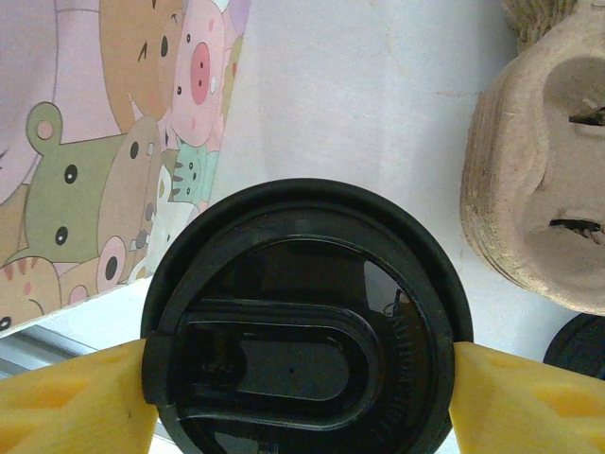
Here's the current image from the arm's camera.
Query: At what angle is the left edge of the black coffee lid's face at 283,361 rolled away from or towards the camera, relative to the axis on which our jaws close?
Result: 0 degrees.
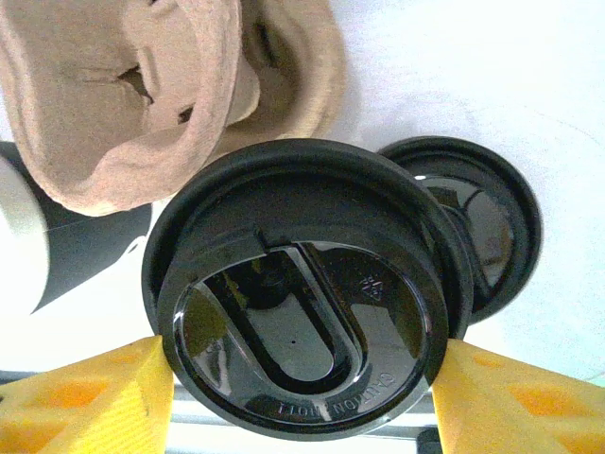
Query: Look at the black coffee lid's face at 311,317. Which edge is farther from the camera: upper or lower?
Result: Lower.
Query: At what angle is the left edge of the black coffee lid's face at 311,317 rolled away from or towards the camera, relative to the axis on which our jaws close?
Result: 2 degrees away.
